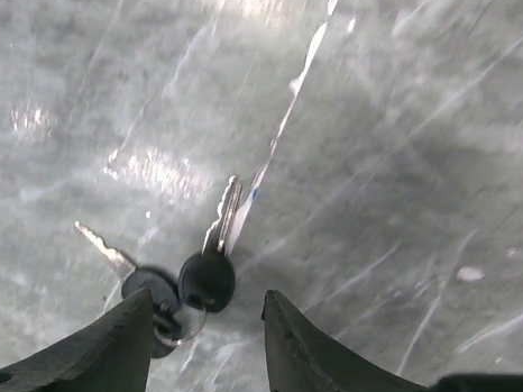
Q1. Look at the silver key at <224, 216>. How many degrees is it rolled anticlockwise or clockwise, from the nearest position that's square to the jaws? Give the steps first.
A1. Ends: upper <238, 177>; lower <210, 255>
Axis, lower to upper (right, down, forward): x=0.35, y=-0.91, z=-0.23
Fingers: x=-0.05, y=-0.70, z=0.72
Result: Clockwise by 22 degrees

